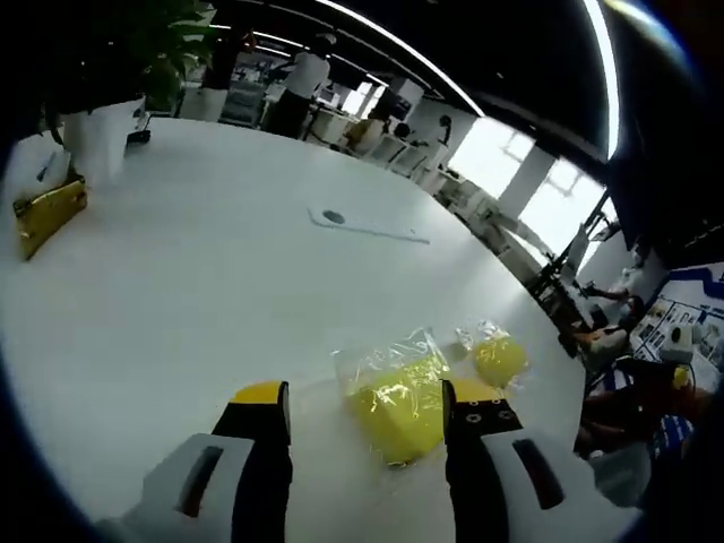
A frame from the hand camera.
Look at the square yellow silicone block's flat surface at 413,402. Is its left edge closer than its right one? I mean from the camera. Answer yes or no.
yes

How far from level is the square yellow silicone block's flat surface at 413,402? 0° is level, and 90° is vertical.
3°

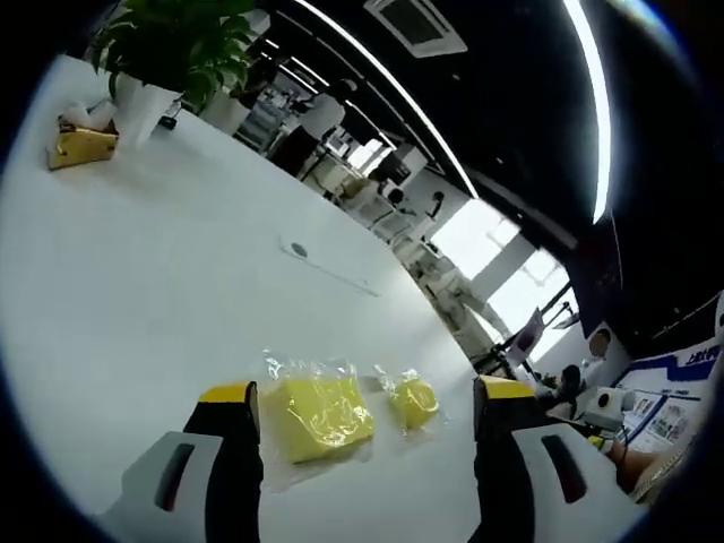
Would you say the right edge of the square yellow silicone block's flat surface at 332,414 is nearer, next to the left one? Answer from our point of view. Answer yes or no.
no

